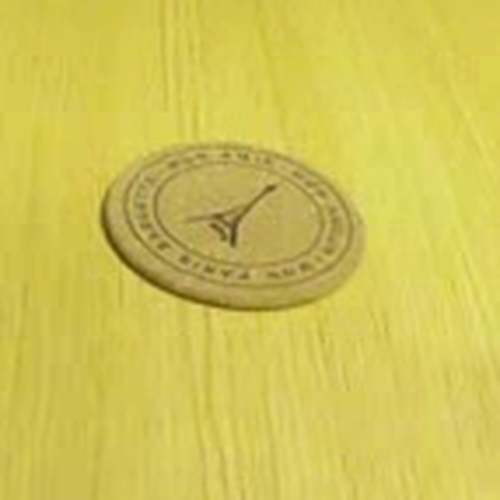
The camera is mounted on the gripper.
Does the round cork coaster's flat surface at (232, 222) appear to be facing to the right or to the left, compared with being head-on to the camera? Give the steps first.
Normal (right, down, forward): x=0.18, y=-0.74, z=-0.65
Result: right
